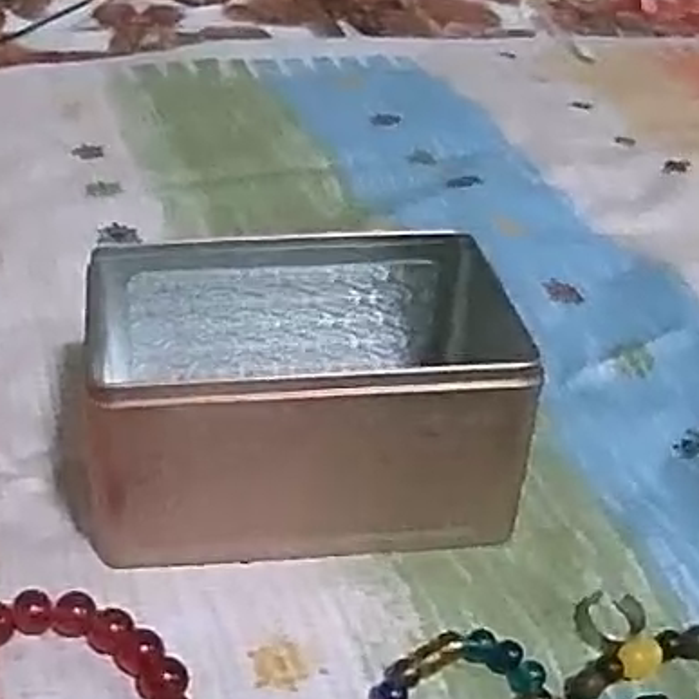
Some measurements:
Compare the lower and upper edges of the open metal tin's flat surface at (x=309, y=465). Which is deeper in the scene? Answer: lower
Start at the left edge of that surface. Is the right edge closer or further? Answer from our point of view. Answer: further
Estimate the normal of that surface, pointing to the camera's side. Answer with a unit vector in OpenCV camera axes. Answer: [0.17, 0.51, -0.84]
